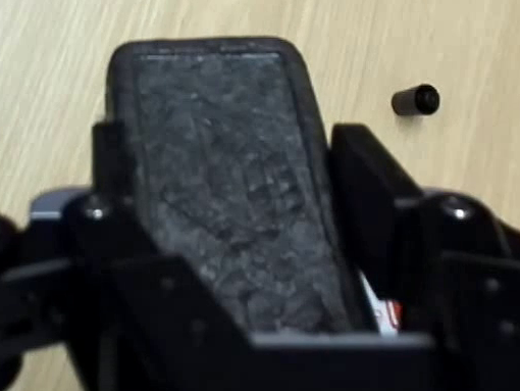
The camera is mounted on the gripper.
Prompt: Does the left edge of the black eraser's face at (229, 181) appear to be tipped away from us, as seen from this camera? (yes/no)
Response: No.

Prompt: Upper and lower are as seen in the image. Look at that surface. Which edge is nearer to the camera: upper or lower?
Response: The lower edge.

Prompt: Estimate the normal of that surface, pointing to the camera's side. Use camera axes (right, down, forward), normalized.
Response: (0.22, -0.45, -0.87)

